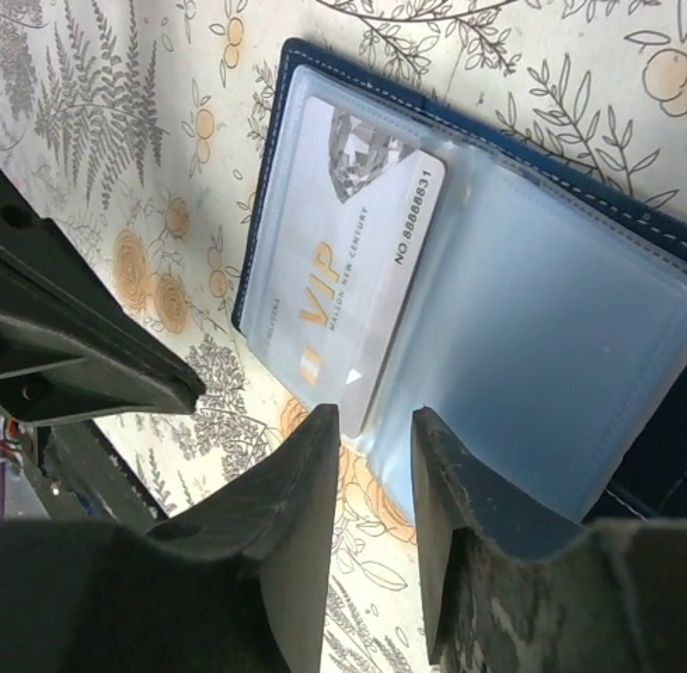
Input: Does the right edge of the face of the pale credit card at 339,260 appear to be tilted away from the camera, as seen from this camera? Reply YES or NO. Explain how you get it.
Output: Normal (right, down, forward): (-0.75, 0.16, -0.64)
Result: NO
